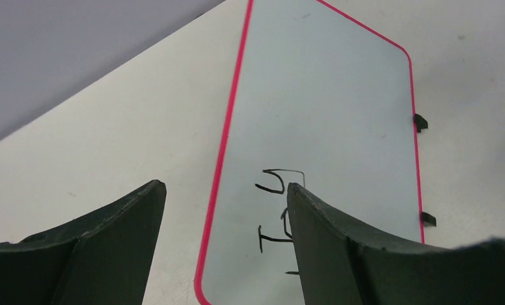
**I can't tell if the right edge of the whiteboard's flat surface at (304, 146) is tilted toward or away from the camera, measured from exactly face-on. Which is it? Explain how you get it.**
Normal (right, down, forward): (0.46, -0.26, -0.85)
Result: away

